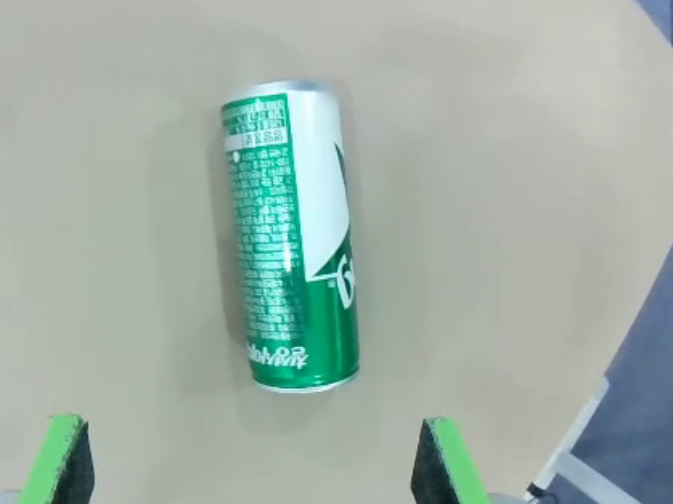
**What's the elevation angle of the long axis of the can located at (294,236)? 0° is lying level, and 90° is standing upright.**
1 deg.

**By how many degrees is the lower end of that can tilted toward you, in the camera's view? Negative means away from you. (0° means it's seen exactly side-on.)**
-5

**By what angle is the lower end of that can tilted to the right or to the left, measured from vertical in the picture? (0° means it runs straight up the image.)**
To the right by 5 deg.

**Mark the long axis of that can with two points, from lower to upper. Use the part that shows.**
(306,392) and (280,81)

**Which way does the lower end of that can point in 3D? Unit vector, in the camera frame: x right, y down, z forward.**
(0.07, 0.99, 0.11)

